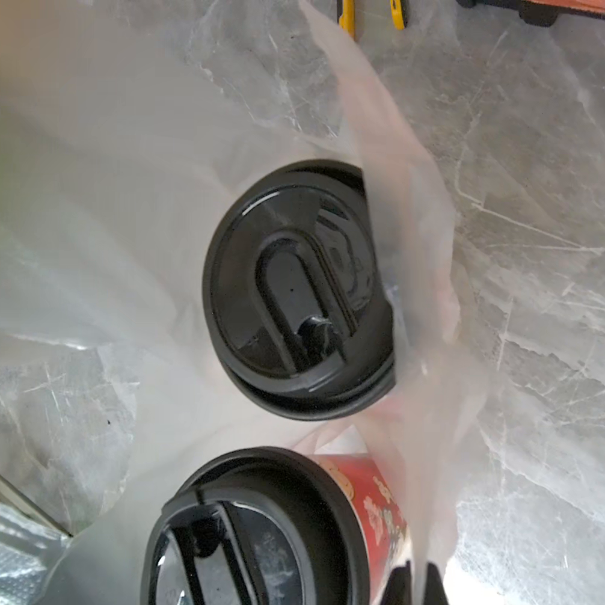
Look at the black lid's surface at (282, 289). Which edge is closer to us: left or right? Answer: The right edge.
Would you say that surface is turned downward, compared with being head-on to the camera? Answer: No.
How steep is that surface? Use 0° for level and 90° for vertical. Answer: 2 deg.
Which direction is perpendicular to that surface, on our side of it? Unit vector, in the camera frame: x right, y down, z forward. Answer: x=-0.51, y=-0.22, z=-0.83
